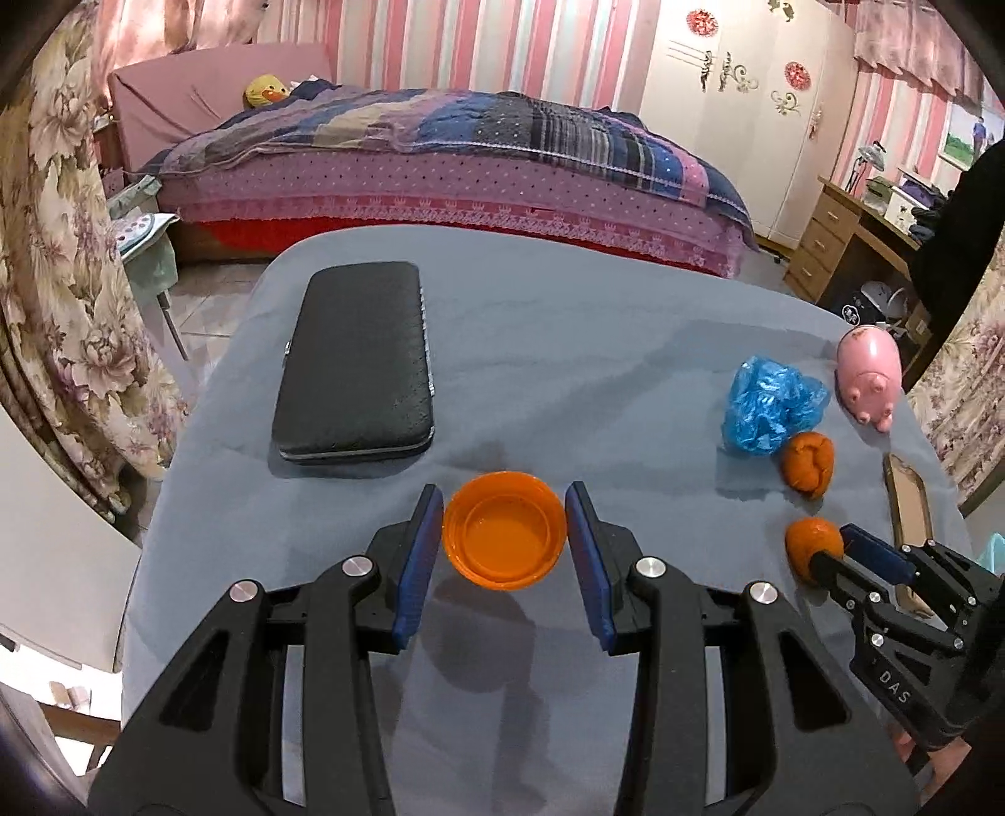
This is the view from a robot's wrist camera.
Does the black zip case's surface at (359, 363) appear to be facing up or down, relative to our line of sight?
Up
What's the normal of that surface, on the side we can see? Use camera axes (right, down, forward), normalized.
(0.12, -0.61, -0.78)
